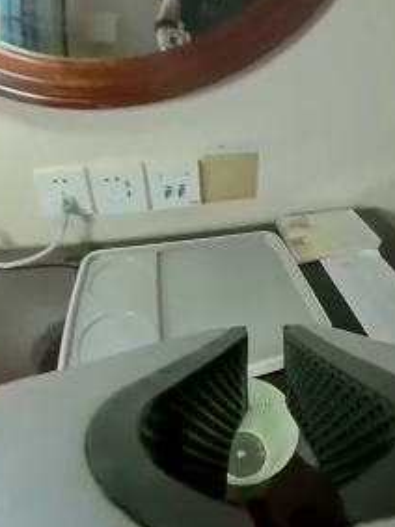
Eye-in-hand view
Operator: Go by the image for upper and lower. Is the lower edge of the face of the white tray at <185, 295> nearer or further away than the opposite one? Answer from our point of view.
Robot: Nearer.
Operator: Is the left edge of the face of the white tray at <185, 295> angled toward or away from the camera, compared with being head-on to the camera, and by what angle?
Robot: Away from the camera by 4 degrees.
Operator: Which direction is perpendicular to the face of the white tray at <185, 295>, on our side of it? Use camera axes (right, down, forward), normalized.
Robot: (-0.02, -0.72, -0.69)
